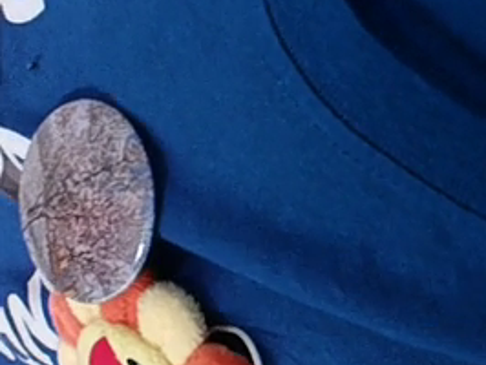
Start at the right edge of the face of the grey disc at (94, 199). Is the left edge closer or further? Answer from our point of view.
further

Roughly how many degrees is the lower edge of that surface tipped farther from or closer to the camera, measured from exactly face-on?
farther by 6°

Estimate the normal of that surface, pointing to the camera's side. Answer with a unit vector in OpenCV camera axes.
(-0.48, 0.07, -0.87)

